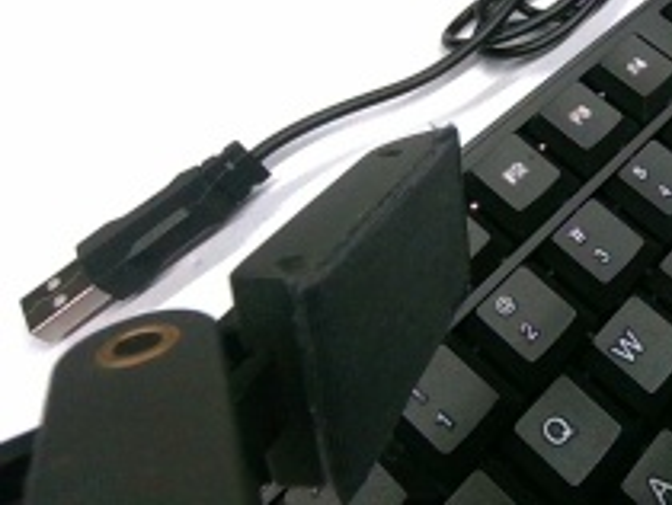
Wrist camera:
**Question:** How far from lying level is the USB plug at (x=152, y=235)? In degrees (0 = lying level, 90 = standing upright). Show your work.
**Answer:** Ends: left (x=27, y=328); right (x=254, y=158)
Axis, right to left (right, down, forward): [-0.73, 0.69, 0.01]
Up: [-0.23, -0.39, -0.89]
Result: 6 degrees

